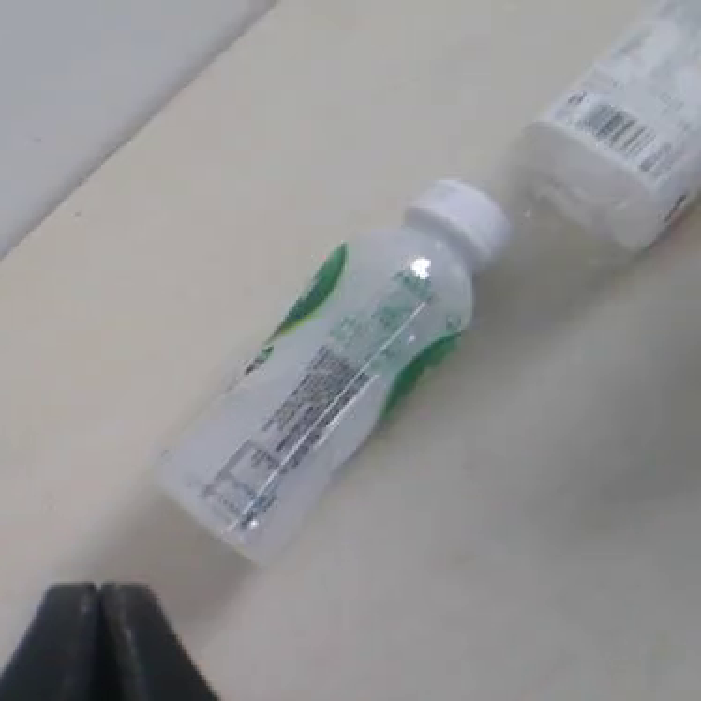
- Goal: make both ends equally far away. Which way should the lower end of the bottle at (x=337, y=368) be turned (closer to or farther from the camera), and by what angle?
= turn it farther from the camera by 11°
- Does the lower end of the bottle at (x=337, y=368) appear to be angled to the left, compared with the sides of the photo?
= yes
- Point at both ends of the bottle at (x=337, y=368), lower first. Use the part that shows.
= (x=206, y=527) and (x=483, y=192)
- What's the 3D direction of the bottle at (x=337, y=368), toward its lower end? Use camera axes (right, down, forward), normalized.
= [-0.61, 0.77, -0.21]
